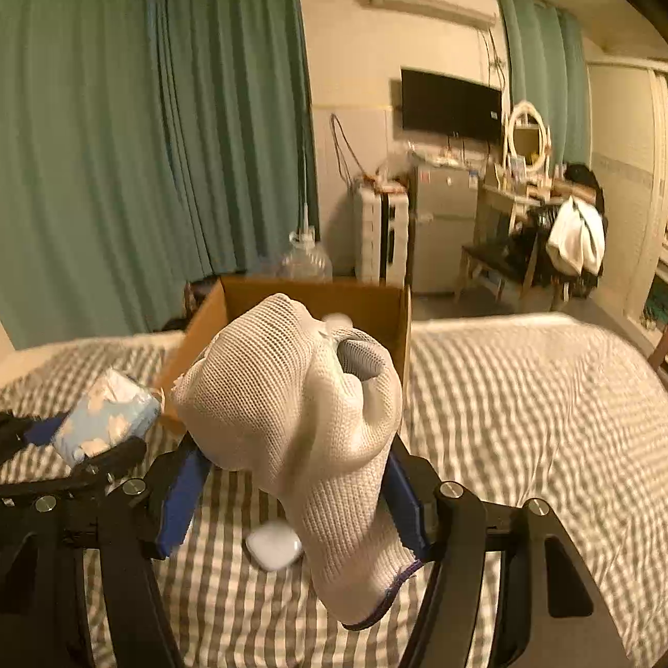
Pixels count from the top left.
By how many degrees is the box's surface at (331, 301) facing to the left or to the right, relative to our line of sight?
to the left by 11 deg

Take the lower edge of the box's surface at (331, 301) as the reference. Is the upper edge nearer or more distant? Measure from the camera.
nearer

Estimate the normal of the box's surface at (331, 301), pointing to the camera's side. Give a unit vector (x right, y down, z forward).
(-0.15, 0.64, -0.75)

